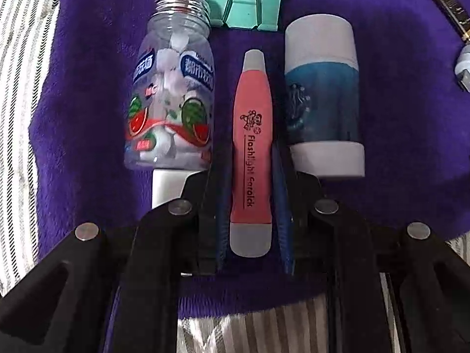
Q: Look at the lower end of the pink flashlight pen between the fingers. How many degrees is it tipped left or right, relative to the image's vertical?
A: Left by 2°.
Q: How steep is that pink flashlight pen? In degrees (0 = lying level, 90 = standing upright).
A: 1°.
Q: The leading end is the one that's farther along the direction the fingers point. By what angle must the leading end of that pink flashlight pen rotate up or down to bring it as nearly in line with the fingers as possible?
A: Turn it down by 52°.
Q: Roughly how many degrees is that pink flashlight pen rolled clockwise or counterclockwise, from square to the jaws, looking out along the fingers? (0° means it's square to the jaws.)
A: Clockwise by 2°.
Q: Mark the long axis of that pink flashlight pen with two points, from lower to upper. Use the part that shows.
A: x=248, y=257 and x=255, y=49
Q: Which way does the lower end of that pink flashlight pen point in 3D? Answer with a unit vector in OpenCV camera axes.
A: x=-0.04, y=1.00, z=-0.04
